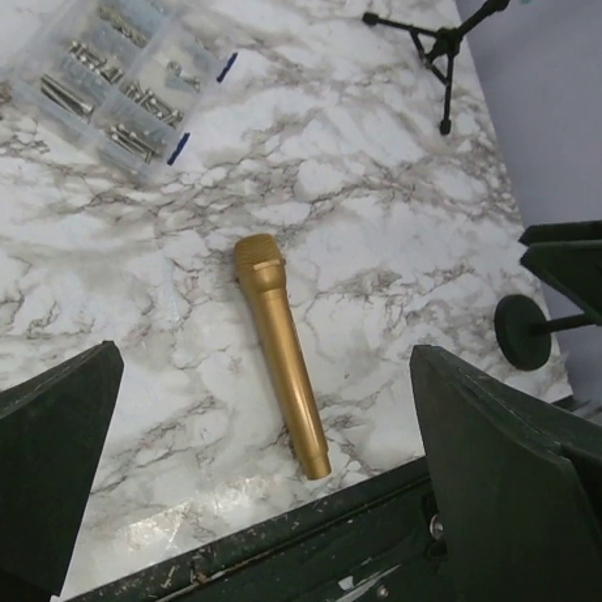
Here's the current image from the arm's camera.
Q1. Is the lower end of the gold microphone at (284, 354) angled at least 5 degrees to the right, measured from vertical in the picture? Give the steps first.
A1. Ends: lower (316, 479); upper (253, 235)
Result: Yes

